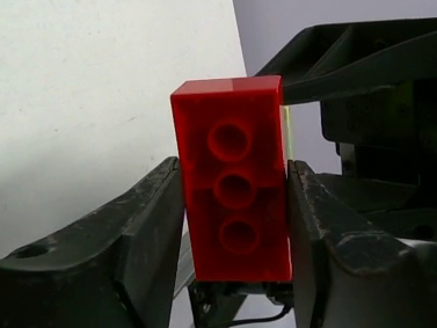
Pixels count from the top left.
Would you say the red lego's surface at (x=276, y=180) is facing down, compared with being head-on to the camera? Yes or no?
Yes.
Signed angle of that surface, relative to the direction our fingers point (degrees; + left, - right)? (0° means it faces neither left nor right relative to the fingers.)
5
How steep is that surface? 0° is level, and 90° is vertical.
77°.
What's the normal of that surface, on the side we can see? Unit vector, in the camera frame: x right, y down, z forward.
(-0.15, 0.40, -0.91)
